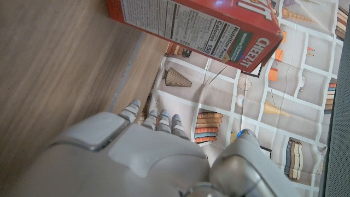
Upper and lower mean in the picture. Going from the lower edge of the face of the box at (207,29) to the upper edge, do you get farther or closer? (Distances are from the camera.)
closer
